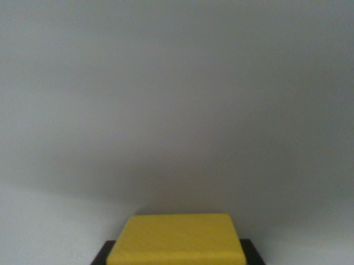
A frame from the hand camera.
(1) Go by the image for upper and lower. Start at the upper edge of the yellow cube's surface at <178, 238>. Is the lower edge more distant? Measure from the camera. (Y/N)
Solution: N
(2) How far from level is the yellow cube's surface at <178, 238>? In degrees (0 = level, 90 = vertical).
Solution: 82°
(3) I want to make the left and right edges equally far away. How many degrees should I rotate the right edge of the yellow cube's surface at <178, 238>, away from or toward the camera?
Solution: turn it 3° away from the camera
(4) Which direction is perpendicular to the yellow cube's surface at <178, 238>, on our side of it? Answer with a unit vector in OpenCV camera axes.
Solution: (-0.03, -0.98, -0.19)
